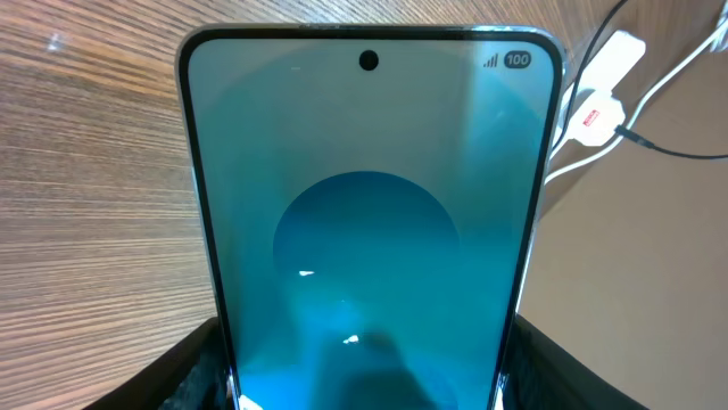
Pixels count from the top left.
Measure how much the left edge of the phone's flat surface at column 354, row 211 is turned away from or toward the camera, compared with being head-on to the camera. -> 3° away
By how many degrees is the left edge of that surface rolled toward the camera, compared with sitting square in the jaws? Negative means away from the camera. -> -1
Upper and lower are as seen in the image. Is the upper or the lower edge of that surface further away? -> Lower
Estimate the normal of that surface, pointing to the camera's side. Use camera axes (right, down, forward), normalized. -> x=-0.02, y=0.38, z=-0.93
